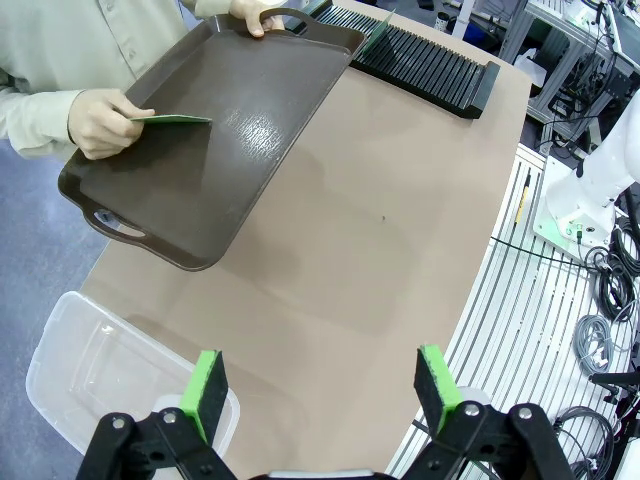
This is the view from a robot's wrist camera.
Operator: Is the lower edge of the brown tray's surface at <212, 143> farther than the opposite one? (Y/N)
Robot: N
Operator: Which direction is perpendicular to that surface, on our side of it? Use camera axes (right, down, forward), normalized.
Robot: [-0.04, -0.39, -0.92]
